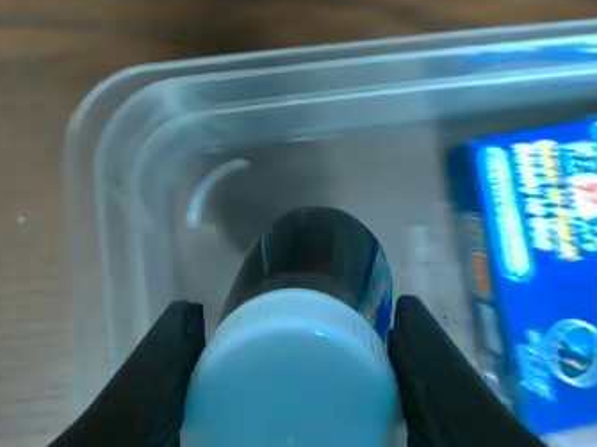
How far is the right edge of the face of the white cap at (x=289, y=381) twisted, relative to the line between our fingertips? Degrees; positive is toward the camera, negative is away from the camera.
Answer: 1
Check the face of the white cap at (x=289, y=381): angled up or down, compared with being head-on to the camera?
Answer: down
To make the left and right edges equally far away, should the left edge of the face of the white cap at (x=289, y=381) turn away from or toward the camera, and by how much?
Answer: 0 degrees
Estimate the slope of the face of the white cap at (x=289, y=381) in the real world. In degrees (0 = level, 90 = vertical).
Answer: 10 degrees
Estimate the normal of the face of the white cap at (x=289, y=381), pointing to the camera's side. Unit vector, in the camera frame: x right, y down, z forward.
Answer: x=0.02, y=0.16, z=-0.99
